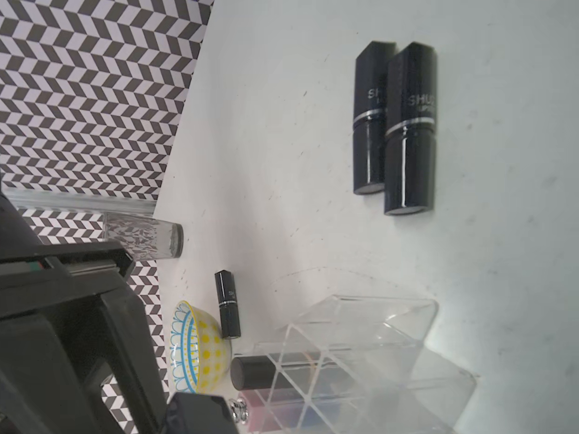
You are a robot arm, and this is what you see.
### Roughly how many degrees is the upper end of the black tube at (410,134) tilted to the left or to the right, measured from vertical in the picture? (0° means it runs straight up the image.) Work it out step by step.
Ends: upper (411,43); lower (410,213)
Result: 0 degrees

